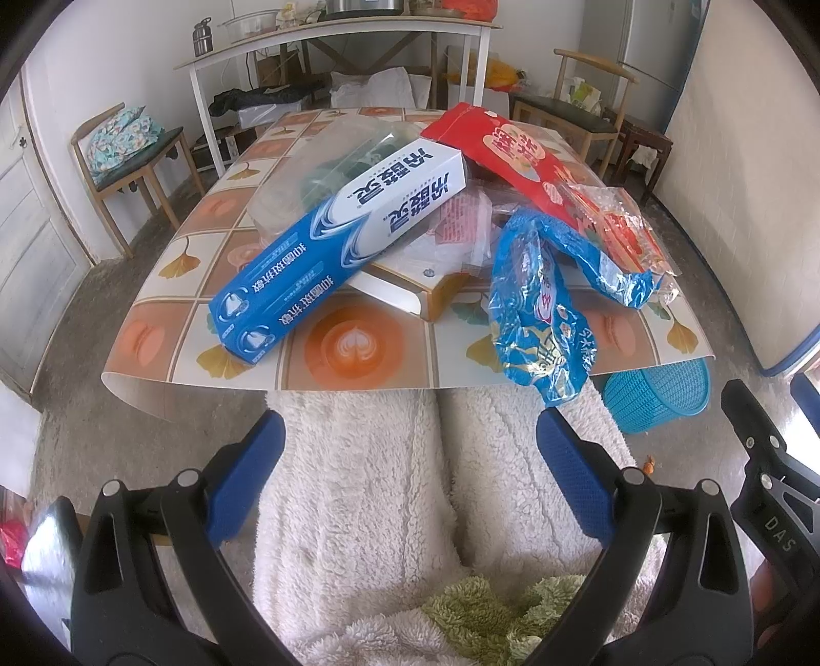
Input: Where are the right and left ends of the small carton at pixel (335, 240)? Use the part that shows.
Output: (459, 150) and (222, 344)
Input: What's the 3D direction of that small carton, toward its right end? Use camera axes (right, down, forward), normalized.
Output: x=0.73, y=-0.67, z=0.14
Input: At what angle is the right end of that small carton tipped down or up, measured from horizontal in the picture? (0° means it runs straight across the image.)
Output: up by 39 degrees
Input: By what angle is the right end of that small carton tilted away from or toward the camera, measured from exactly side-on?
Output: away by 11 degrees
